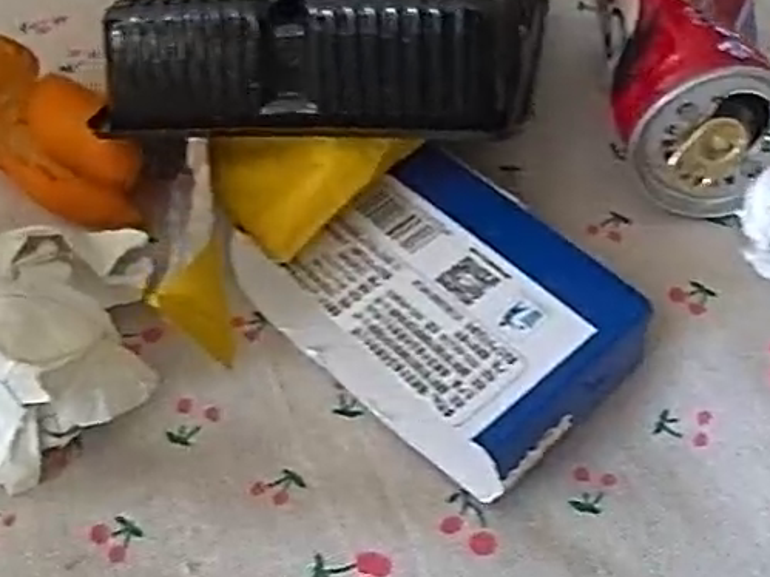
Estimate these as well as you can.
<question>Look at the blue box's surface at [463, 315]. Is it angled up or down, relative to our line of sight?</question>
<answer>Up.</answer>
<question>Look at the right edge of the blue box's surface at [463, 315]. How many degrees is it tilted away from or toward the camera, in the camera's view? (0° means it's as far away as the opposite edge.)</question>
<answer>0 degrees.</answer>
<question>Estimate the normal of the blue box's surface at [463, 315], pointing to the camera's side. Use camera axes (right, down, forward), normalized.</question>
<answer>[-0.06, -0.62, -0.78]</answer>
